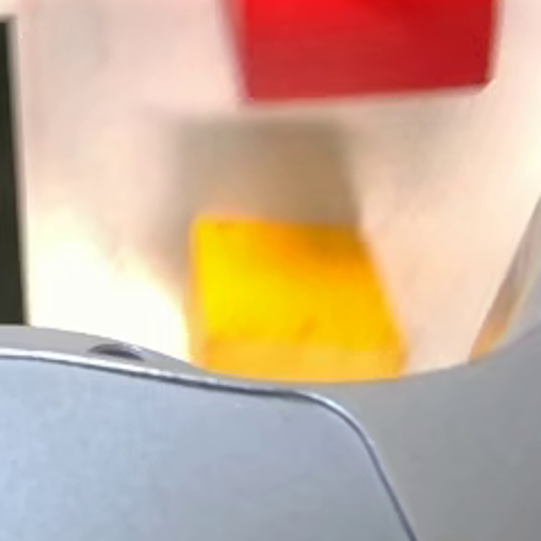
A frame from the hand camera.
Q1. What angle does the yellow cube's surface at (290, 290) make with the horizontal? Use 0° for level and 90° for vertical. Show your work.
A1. Normal (right, down, forward): x=0.14, y=-0.74, z=-0.65
Up: x=0.11, y=0.66, z=-0.74
Result: 89 degrees

